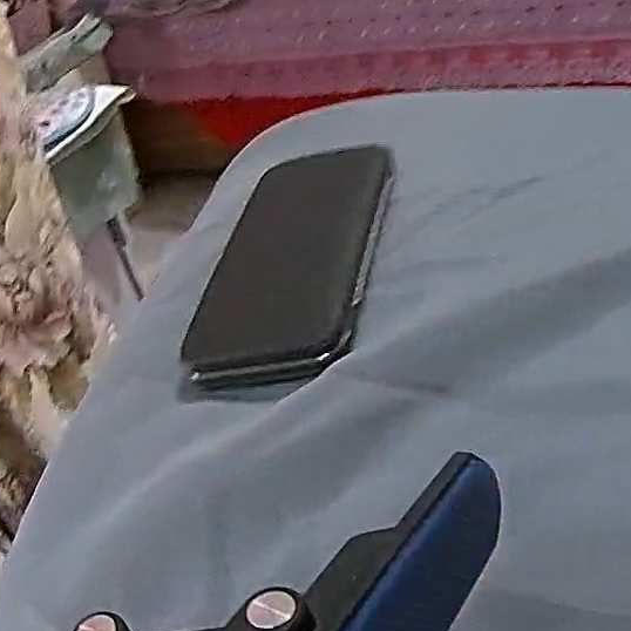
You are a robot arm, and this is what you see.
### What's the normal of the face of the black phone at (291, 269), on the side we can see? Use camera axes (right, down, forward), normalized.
[-0.35, -0.73, -0.59]

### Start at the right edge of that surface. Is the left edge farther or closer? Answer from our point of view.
farther

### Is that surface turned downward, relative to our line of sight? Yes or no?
no

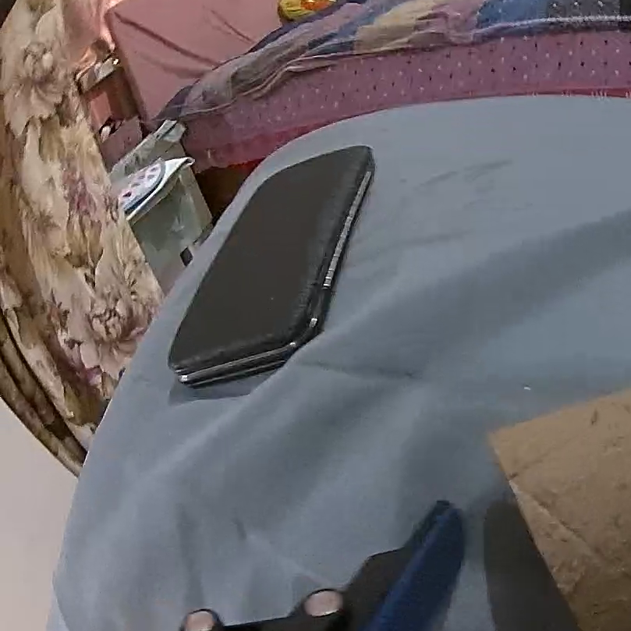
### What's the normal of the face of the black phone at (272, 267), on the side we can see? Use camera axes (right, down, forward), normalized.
[-0.45, -0.68, -0.58]

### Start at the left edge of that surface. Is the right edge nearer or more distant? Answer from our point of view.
nearer

